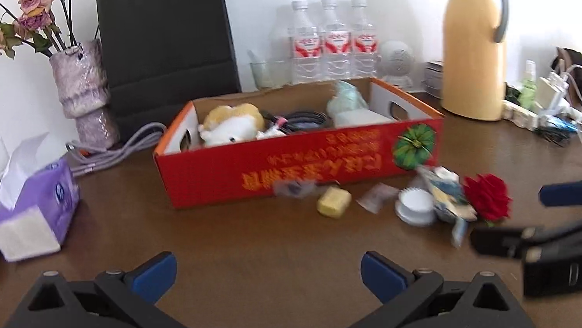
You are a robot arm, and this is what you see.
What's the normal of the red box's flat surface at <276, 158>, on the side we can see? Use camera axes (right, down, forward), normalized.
(0.15, 0.49, -0.86)
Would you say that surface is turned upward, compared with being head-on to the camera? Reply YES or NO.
NO
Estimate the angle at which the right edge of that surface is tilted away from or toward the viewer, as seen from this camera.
away from the viewer by 7 degrees
